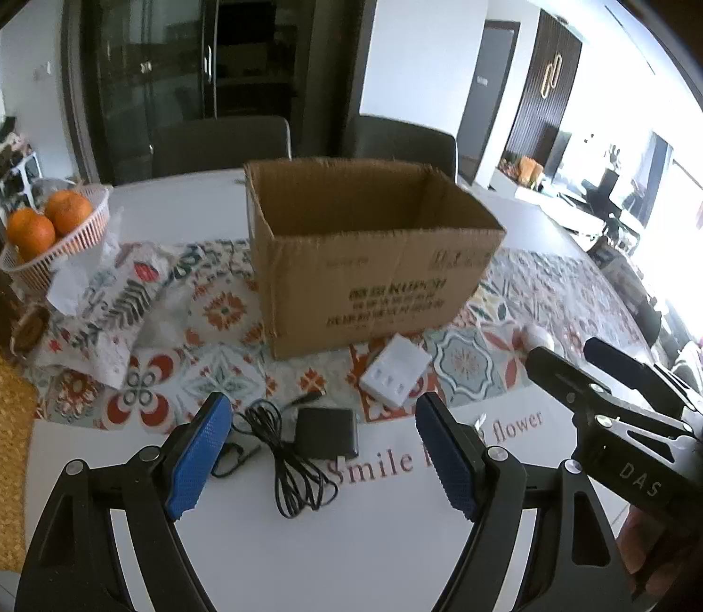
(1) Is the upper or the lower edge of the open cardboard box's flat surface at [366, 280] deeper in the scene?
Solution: the lower edge
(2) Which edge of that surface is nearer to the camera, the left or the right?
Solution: the left edge
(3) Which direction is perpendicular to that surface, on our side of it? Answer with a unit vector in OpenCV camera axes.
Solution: [0.33, 0.75, -0.57]
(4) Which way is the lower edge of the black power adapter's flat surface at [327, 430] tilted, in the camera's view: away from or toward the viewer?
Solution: toward the viewer
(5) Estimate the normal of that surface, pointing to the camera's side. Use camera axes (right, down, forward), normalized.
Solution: [0.18, -0.69, -0.70]
